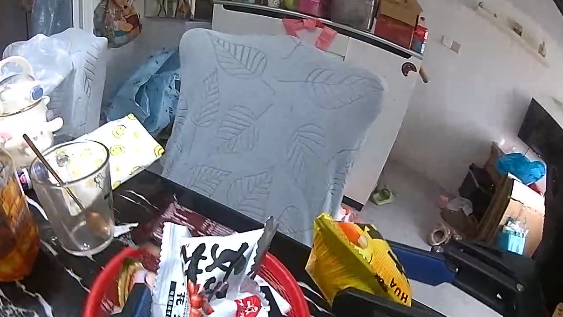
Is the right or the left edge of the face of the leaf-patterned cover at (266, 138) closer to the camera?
right
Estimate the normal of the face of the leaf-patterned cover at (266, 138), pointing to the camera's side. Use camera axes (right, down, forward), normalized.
x=-0.14, y=0.02, z=-0.99
